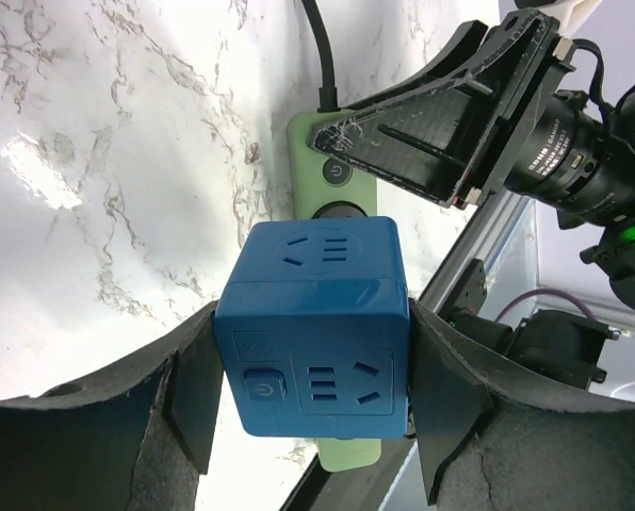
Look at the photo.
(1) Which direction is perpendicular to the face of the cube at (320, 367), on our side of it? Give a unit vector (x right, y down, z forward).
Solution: [-0.08, 0.49, -0.87]
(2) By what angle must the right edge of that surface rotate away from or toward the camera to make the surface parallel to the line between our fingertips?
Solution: Turn it away from the camera by 4 deg.
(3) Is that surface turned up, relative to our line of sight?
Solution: No.
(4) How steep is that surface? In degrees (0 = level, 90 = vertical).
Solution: 53 deg.
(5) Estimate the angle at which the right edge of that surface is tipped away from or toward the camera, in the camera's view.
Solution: Toward the camera by 6 deg.
